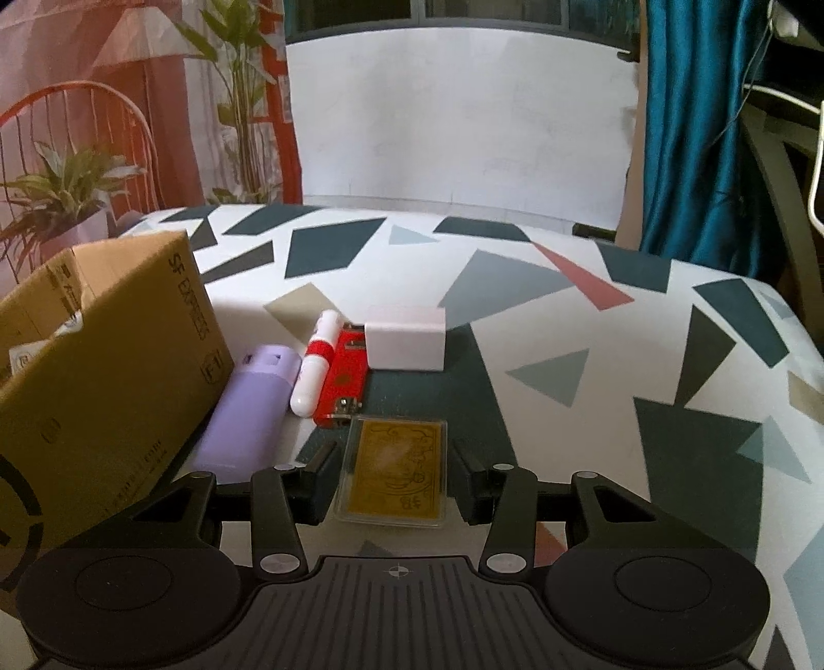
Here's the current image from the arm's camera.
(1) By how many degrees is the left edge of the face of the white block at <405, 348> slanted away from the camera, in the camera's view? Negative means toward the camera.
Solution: 4
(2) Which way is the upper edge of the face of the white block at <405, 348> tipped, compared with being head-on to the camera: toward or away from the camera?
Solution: Toward
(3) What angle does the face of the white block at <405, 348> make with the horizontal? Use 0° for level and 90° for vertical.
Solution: 87°
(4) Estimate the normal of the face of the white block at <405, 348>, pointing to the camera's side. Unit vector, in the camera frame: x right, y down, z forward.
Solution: [-0.03, 0.57, -0.82]
